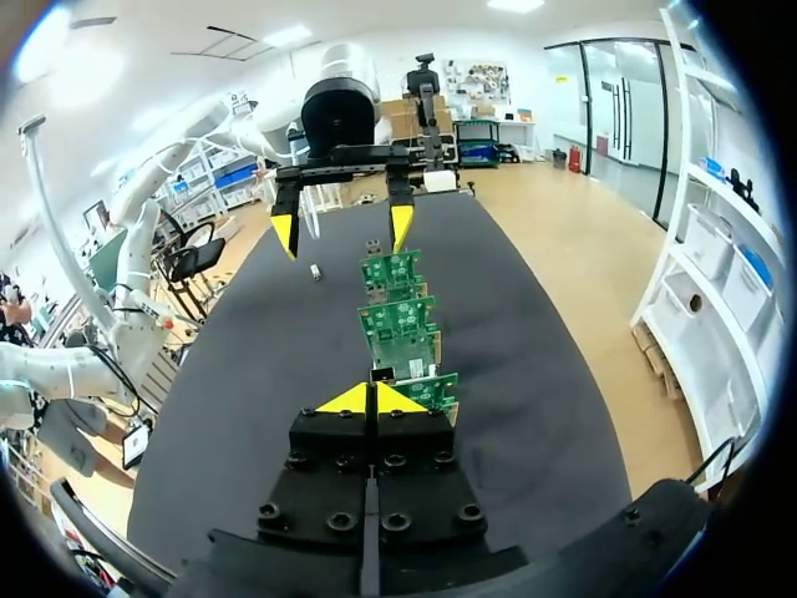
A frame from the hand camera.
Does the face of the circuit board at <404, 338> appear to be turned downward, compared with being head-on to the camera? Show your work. Normal (right, down, forward): [0.11, 0.64, -0.76]
Result: Yep
